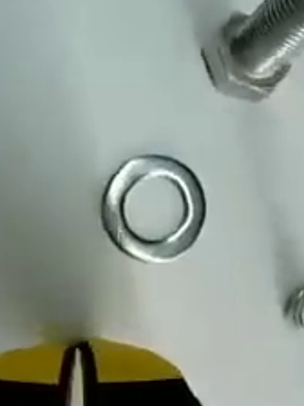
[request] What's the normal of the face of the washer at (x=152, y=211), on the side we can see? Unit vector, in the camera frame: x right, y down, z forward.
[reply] (0.23, -0.03, -0.97)
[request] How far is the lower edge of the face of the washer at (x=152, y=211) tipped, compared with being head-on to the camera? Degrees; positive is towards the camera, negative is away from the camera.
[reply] 1
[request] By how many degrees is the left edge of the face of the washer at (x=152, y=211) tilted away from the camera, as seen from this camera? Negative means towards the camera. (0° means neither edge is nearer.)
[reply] -13
